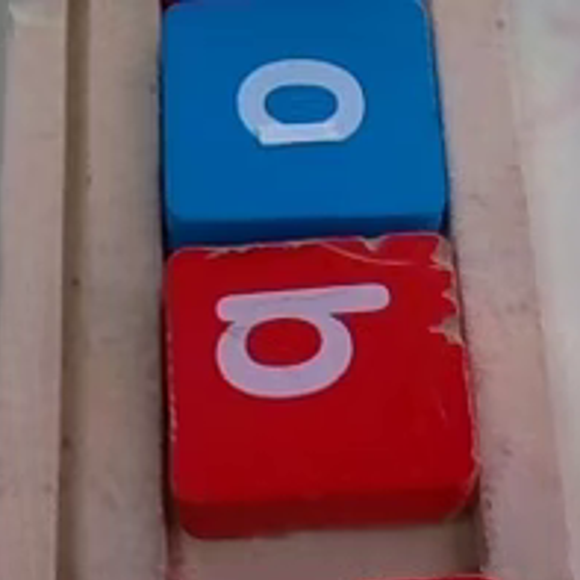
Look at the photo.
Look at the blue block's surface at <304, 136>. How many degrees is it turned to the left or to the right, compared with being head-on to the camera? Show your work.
Normal (right, down, forward): x=0.04, y=-0.58, z=-0.81
Result: To the right by 3°
